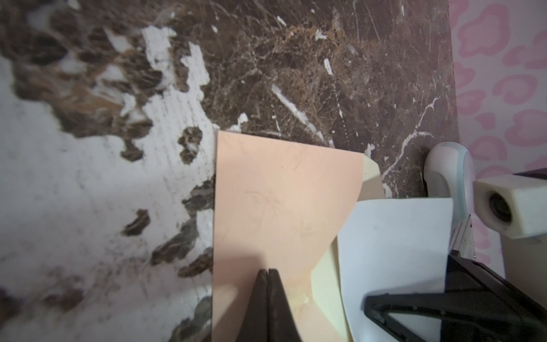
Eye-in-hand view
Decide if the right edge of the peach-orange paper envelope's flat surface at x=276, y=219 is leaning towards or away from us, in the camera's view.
away
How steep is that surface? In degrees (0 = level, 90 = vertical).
2°
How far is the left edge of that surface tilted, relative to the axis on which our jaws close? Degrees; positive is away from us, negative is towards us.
-34
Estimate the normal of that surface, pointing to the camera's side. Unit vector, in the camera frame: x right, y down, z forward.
(0.60, -0.03, -0.80)
